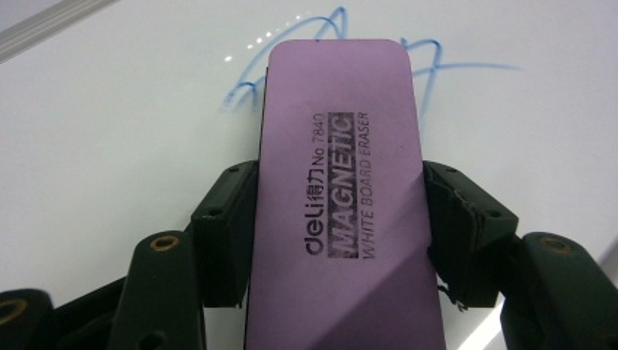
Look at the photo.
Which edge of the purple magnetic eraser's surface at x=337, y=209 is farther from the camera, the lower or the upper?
Upper
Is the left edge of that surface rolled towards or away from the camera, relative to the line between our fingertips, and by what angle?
1 degree away
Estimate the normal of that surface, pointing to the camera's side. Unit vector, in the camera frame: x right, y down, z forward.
(-0.01, -0.36, -0.93)
